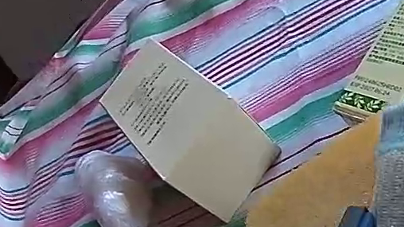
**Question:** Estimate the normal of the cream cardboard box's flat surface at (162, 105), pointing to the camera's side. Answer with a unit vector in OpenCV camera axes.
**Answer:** x=-0.60, y=-0.51, z=-0.62

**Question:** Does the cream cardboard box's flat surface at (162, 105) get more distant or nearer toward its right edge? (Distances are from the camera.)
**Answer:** nearer

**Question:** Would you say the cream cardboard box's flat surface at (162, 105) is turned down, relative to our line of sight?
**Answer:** no

